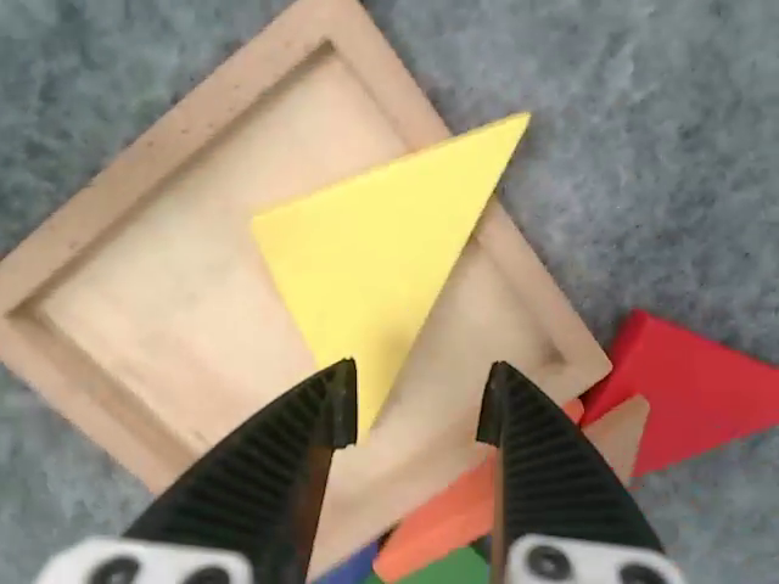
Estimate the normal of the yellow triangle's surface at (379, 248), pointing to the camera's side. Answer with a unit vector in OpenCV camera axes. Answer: x=-0.02, y=0.34, z=-0.94
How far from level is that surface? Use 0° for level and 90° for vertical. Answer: 6°
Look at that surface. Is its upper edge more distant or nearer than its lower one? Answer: nearer
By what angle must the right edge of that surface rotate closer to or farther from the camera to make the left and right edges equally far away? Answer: turn it 2° farther from the camera
